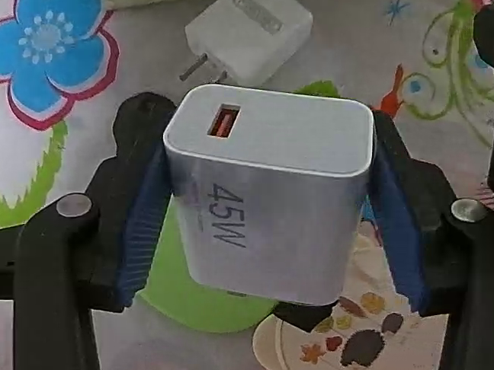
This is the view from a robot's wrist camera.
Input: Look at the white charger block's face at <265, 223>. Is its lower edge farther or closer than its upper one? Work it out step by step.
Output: Normal (right, down, forward): x=-0.24, y=0.65, z=-0.72
Result: farther
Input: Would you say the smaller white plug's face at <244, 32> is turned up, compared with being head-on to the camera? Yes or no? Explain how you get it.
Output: Normal (right, down, forward): x=-0.03, y=-0.16, z=-0.99
Result: yes
